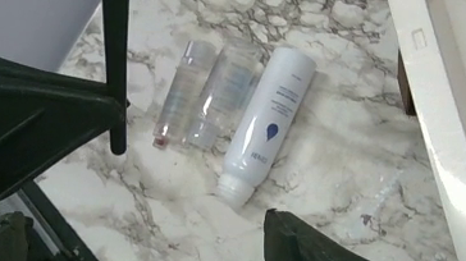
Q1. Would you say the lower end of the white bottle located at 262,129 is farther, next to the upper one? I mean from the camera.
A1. No.

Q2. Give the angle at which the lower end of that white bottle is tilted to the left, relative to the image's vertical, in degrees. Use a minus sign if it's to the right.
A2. 24

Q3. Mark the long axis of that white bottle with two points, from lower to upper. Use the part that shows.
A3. 228,205 and 297,50

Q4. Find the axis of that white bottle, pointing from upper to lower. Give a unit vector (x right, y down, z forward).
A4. (-0.40, 0.91, -0.12)

